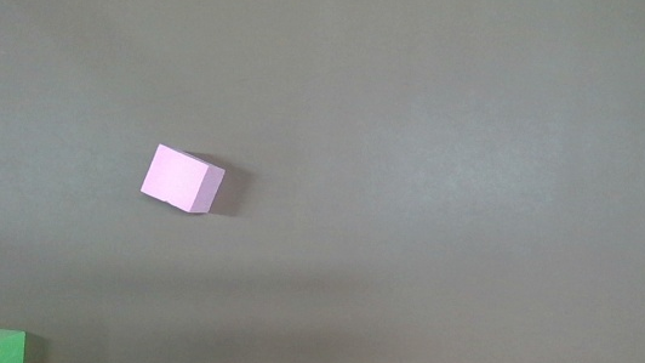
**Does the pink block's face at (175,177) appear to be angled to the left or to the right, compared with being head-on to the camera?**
Left.

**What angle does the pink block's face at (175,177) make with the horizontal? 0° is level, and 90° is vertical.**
2 deg.

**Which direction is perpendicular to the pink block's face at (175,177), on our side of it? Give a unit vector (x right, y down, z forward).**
x=-0.17, y=-0.06, z=-0.98

